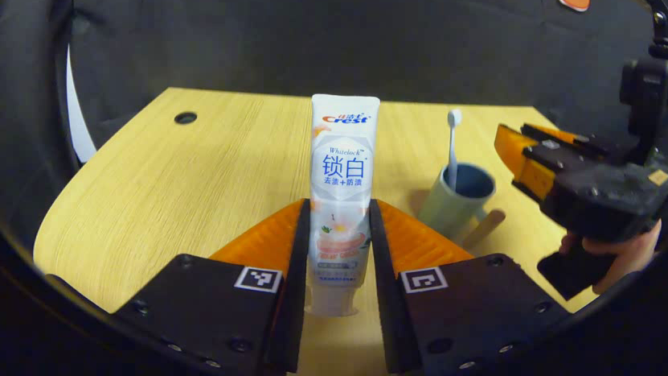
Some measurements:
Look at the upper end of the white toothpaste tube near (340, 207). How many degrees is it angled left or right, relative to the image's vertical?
3° right.
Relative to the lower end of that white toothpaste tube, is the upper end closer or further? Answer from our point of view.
Closer.
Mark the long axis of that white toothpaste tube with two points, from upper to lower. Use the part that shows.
(345, 95) and (335, 316)
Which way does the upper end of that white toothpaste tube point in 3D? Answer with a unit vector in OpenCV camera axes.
(0.04, -0.98, -0.17)
